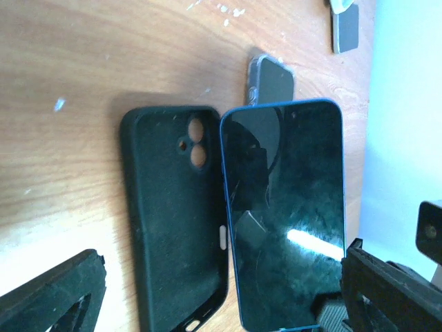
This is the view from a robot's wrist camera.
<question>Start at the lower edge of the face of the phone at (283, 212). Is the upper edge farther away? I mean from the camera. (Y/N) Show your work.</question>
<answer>Normal (right, down, forward): (0.00, 0.13, -0.99)
Result: N</answer>
